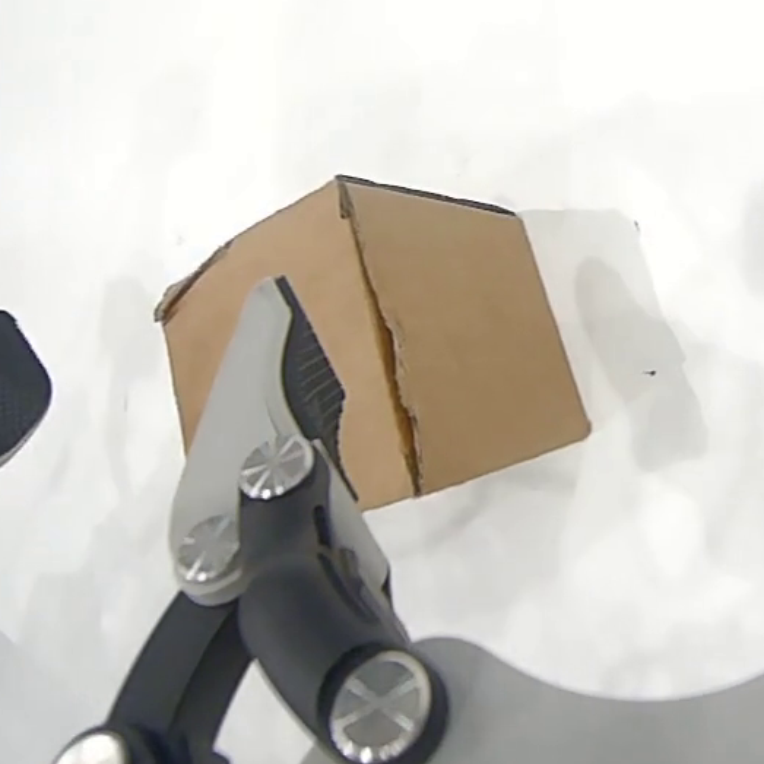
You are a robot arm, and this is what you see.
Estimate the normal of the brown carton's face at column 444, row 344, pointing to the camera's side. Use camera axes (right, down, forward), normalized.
x=0.65, y=-0.27, z=-0.71
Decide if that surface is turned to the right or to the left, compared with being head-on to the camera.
right
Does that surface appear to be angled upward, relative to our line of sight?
yes
